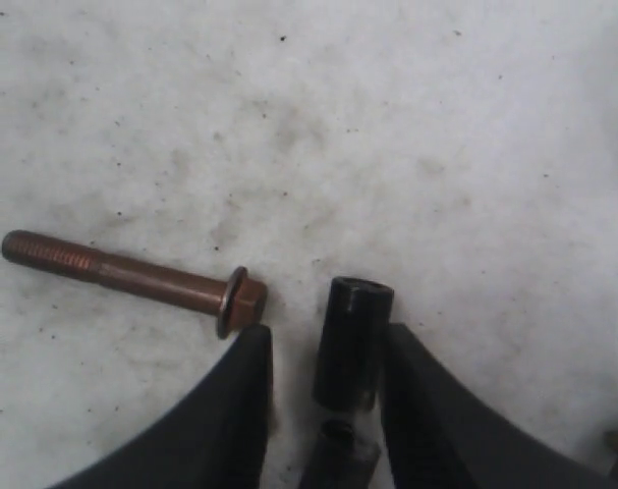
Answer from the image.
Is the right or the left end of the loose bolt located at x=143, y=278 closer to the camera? The right end.
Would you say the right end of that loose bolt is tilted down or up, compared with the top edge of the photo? Down.
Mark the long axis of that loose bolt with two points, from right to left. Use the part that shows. x=263, y=311 and x=3, y=240
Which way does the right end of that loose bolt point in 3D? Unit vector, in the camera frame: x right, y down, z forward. (0.96, 0.25, -0.12)
